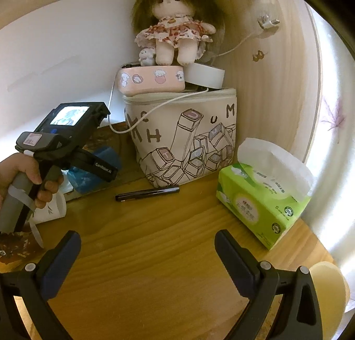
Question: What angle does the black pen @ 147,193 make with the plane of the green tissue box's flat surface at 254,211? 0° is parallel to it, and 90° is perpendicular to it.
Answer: 70 deg

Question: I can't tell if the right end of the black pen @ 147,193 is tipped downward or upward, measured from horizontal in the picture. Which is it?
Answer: up

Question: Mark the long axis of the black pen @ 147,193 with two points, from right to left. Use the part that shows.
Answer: 179,188 and 115,198

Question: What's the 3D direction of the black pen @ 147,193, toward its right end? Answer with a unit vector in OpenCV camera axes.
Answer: x=0.98, y=-0.16, z=0.14

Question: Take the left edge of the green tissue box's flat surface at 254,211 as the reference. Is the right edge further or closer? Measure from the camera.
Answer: closer

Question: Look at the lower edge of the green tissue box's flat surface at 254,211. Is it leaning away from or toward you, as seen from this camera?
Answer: away

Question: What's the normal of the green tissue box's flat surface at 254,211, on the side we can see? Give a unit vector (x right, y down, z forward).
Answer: x=-0.85, y=0.32, z=-0.41

